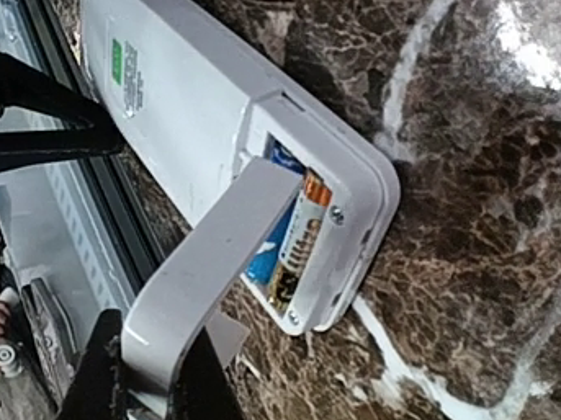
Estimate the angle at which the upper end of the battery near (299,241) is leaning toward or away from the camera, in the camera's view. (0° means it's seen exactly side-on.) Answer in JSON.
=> {"direction": "toward", "degrees": 45}
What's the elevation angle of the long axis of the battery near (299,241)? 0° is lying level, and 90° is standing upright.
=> 1°
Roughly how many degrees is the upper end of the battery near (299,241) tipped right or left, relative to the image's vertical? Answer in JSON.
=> {"direction": "right", "degrees": 19}
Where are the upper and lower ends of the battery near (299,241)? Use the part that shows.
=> (322,173) and (274,308)
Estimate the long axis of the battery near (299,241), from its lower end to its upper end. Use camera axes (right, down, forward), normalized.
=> (0.21, -0.72, -0.66)
